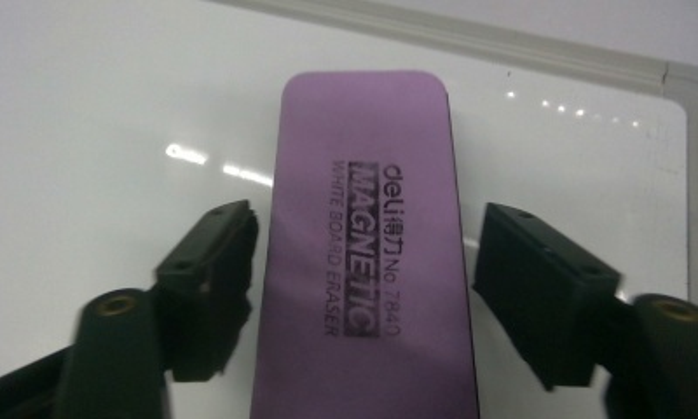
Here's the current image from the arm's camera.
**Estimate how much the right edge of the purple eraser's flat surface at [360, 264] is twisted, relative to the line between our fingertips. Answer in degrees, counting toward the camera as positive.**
4

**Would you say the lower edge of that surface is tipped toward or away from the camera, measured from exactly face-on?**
toward

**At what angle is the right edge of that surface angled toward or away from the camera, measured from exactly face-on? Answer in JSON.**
{"direction": "away", "degrees": 1}

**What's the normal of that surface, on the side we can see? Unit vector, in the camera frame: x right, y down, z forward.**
[-0.01, -0.33, -0.95]

